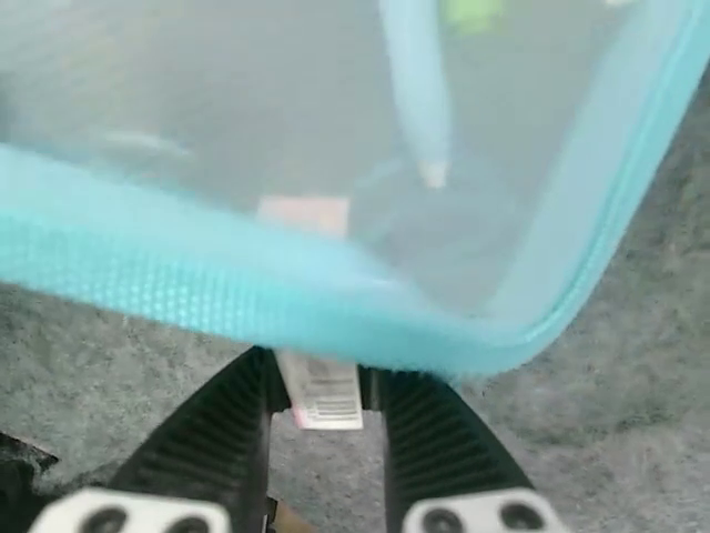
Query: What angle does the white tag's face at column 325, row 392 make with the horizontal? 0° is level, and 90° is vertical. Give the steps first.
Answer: Normal (right, down, forward): (0.04, 0.65, -0.76)
Up: (-0.07, 0.49, -0.87)
Result: 13°.
